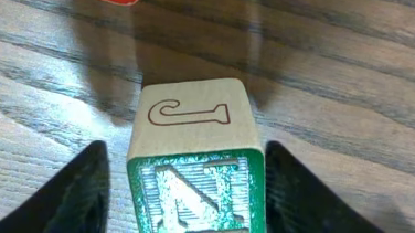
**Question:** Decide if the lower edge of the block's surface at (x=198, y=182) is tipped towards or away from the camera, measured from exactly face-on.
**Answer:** away

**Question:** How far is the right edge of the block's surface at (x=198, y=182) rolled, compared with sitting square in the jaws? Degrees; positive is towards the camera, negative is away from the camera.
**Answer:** -1

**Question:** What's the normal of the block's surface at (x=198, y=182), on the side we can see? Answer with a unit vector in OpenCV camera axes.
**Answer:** x=0.08, y=0.52, z=-0.85

